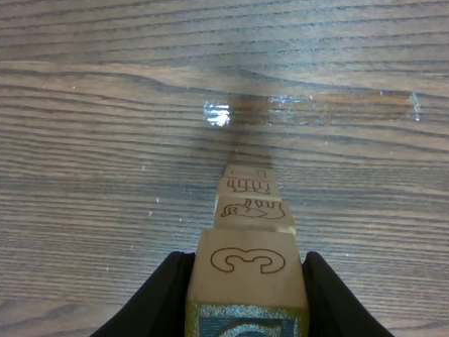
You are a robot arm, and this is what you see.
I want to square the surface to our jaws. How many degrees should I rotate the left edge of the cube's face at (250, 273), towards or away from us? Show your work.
Normal (right, down, forward): [0.05, -0.89, -0.46]
Line between the fingertips: [1.00, 0.01, -0.03]
Result: Turn it away from us by 3 deg.
